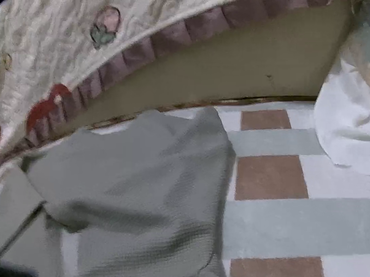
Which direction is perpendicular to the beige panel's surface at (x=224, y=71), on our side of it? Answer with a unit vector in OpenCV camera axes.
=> x=-0.18, y=0.58, z=-0.79
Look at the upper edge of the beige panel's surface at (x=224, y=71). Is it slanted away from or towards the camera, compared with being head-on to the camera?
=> towards the camera
